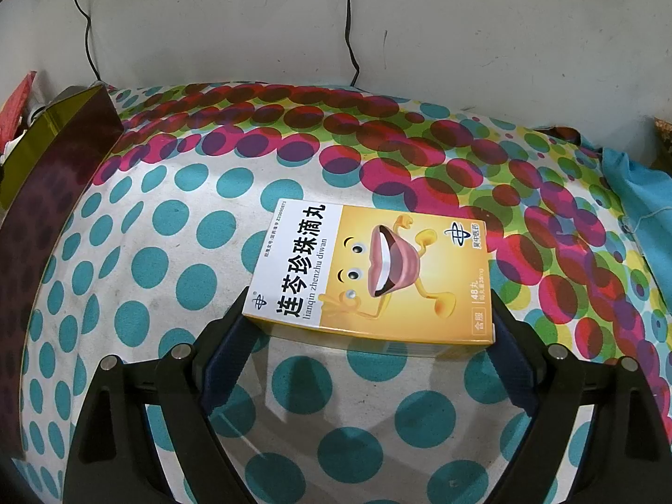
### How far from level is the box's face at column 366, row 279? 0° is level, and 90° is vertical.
2°.

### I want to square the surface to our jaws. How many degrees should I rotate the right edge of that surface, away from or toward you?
Turn it 2° toward me.

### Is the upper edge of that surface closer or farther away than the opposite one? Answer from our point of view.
Farther away.

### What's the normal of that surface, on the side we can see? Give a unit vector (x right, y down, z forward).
x=-0.07, y=-0.47, z=-0.88

